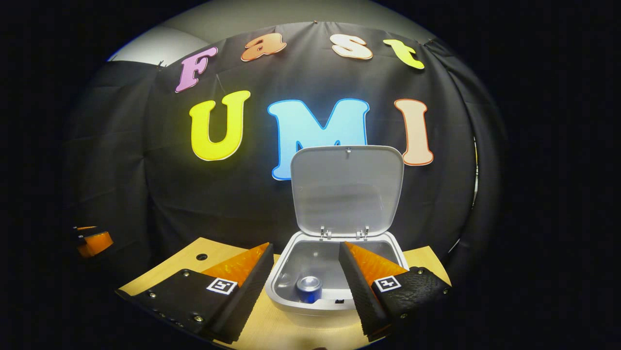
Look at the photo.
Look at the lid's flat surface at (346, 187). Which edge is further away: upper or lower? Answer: The lower edge.
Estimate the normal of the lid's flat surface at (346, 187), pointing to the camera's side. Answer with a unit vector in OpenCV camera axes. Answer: x=-0.11, y=0.32, z=-0.94
